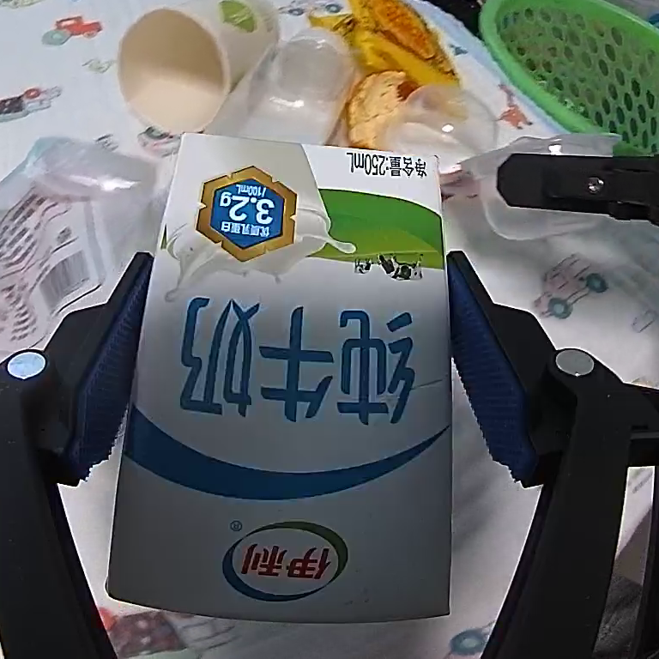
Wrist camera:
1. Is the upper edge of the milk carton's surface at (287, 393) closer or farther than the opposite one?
Farther
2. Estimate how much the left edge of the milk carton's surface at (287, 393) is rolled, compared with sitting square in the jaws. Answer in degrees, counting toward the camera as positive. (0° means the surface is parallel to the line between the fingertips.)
3
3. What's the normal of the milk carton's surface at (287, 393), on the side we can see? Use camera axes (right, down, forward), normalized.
(0.12, -0.30, -0.95)
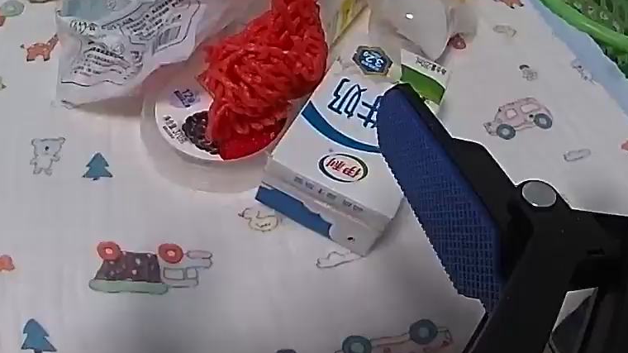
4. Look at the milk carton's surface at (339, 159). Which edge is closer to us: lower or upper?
The lower edge
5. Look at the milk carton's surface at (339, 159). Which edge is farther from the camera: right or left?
The right edge
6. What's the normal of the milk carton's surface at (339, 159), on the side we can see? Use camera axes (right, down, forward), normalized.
(0.21, -0.53, -0.82)
